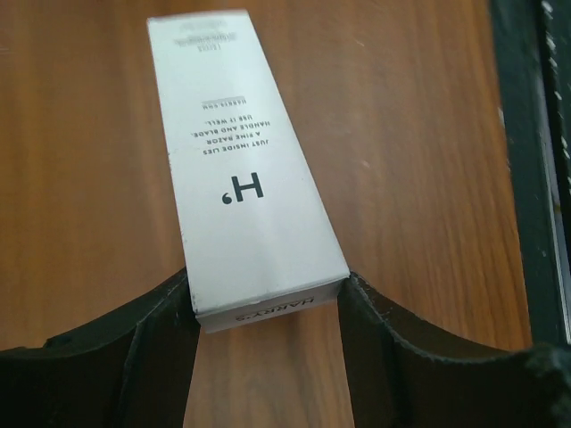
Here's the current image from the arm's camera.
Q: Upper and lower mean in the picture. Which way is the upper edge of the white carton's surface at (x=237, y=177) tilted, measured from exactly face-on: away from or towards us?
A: Away from us
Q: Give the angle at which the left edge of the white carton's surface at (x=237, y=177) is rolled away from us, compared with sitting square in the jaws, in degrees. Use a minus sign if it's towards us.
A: -2
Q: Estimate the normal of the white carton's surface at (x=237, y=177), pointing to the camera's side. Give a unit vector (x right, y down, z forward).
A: [0.04, -0.47, -0.88]
